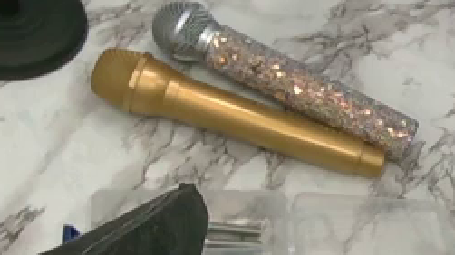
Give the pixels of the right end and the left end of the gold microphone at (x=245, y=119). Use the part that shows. (x=383, y=166) and (x=95, y=67)
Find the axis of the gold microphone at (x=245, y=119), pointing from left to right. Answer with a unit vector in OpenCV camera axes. x=0.94, y=0.33, z=0.00
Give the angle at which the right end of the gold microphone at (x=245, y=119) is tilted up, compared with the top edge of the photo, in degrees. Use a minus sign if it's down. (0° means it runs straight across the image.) -19
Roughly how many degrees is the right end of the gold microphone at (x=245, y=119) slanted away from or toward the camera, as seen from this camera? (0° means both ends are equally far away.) Away by 1°
